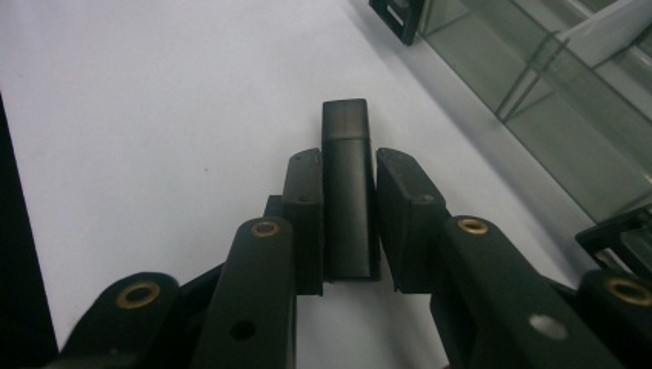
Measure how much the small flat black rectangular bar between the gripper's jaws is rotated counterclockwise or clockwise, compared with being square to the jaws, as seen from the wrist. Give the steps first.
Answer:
Ends: upper (x=344, y=100); lower (x=353, y=281)
Axis, lower to upper (right, down, forward): x=-0.02, y=-0.94, z=0.34
Fingers: x=-0.01, y=-0.31, z=0.95
Result: 2 degrees counterclockwise
